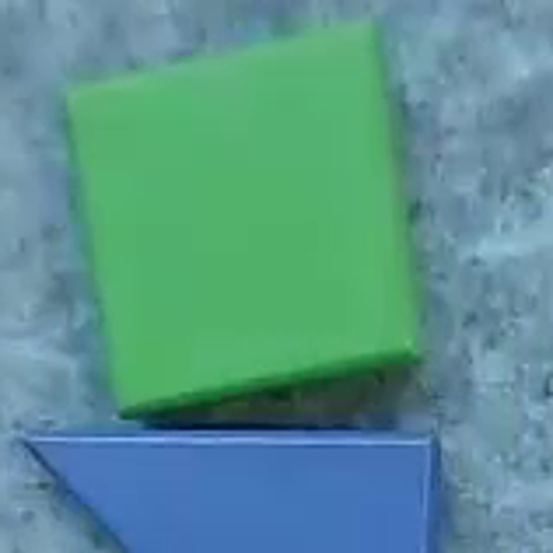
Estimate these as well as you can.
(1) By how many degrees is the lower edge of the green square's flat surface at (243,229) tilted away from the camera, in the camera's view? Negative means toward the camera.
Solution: -8
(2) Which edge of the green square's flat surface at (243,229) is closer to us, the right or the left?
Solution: right
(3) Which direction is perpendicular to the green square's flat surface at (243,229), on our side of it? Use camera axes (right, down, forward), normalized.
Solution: x=-0.15, y=-0.12, z=-0.98
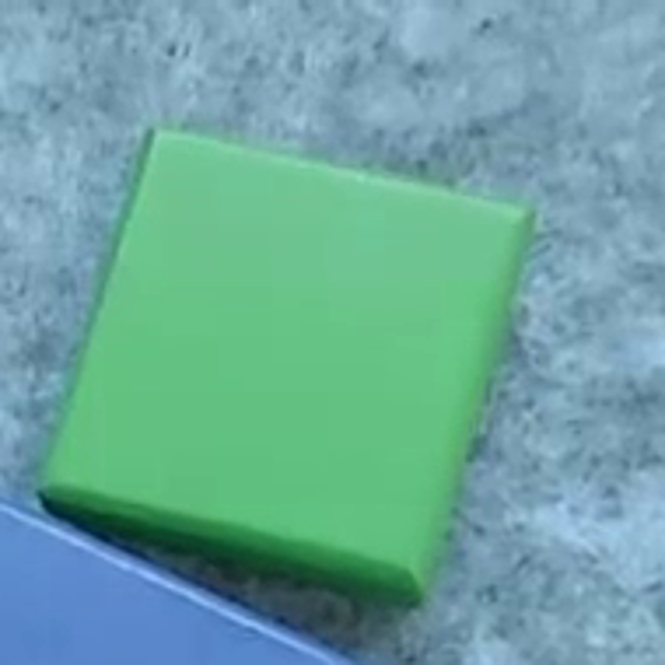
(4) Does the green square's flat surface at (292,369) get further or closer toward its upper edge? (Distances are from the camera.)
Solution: further
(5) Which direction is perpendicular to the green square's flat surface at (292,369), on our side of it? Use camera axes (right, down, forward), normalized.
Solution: x=0.00, y=-0.42, z=-0.91
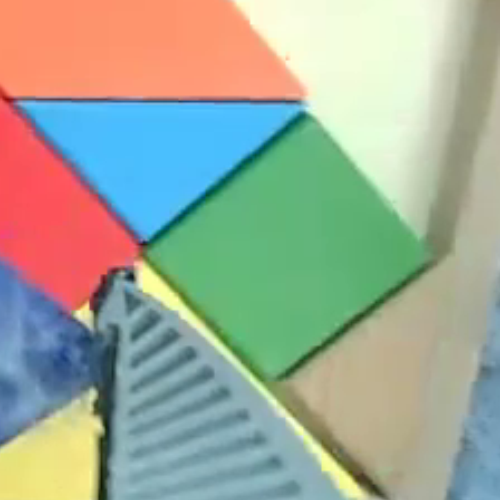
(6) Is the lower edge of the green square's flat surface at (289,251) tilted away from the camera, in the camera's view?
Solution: yes
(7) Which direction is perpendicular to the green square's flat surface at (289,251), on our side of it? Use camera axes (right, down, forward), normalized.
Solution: x=0.32, y=0.38, z=-0.87
